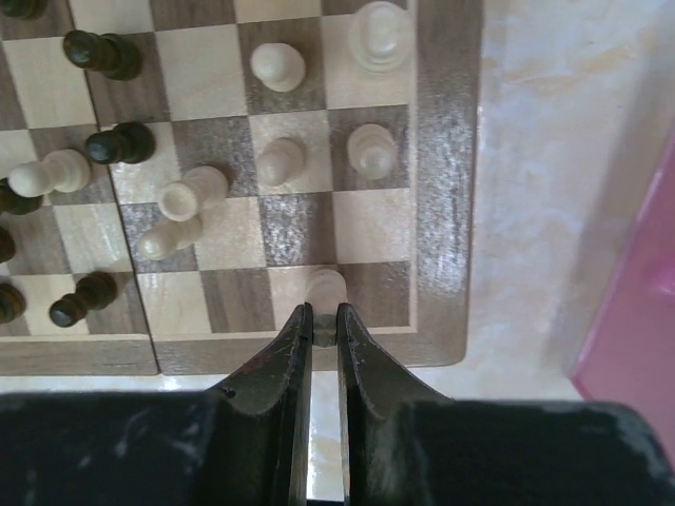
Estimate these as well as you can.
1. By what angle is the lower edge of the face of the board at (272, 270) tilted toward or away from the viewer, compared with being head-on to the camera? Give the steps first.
Normal (right, down, forward): [-0.04, 0.34, -0.94]
Result: away from the viewer by 23°
